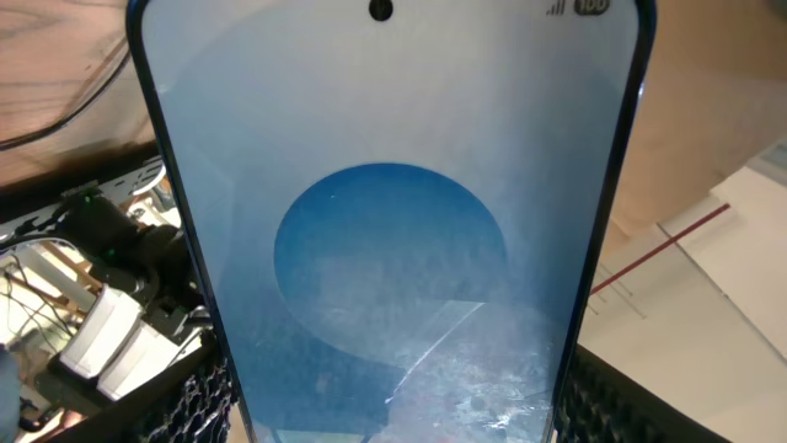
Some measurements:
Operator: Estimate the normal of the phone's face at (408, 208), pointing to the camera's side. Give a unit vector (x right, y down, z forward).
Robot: (-0.05, 0.42, -0.90)
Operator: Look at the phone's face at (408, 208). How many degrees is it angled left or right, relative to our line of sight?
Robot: 1 degree left
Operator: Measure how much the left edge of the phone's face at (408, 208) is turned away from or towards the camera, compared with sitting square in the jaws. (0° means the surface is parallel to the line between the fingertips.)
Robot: 2 degrees away from the camera
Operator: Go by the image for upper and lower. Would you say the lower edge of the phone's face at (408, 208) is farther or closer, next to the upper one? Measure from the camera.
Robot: farther
